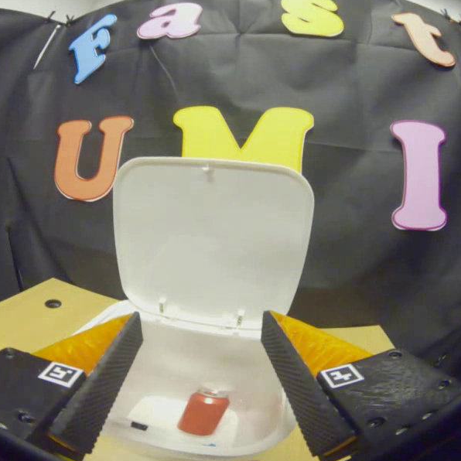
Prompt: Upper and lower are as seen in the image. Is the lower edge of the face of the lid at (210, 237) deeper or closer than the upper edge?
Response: Deeper.

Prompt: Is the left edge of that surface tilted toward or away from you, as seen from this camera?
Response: Away from me.

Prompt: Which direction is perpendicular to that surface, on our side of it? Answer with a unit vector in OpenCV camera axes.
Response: [-0.12, 0.27, -0.95]

